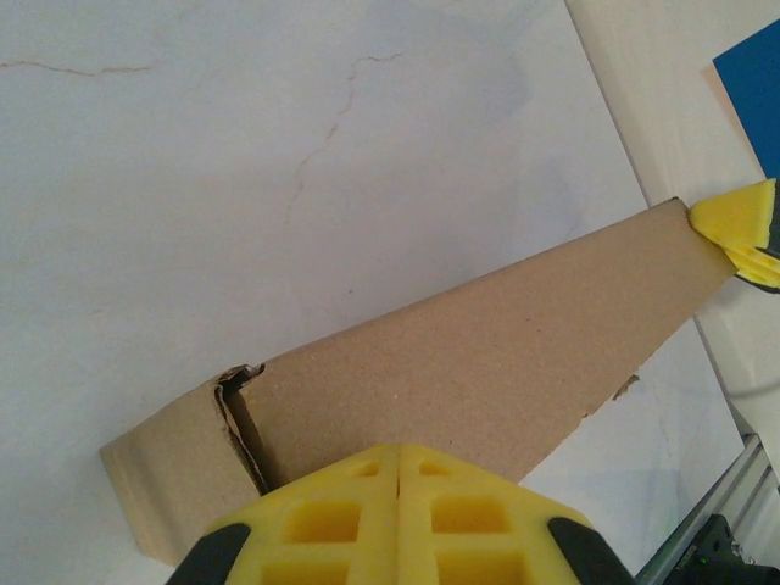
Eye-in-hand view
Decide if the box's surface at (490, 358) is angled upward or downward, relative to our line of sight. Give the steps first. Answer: Normal (right, down, forward): x=0.49, y=-0.43, z=-0.76
Result: Up.
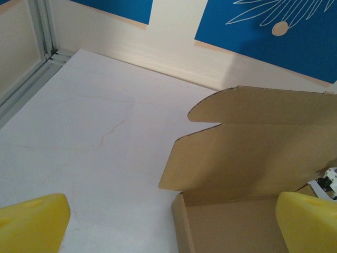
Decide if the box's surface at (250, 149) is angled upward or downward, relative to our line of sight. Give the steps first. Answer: Normal (right, down, forward): x=0.15, y=0.73, z=-0.67
Result: Down.
